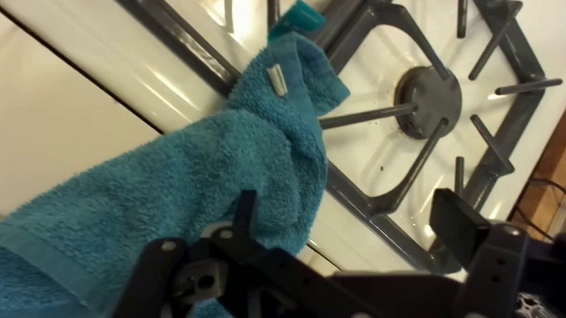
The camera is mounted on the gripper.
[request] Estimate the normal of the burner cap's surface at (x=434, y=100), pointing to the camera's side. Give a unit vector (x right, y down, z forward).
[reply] x=0.40, y=0.08, z=-0.91
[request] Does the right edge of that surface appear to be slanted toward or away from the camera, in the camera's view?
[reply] Away.
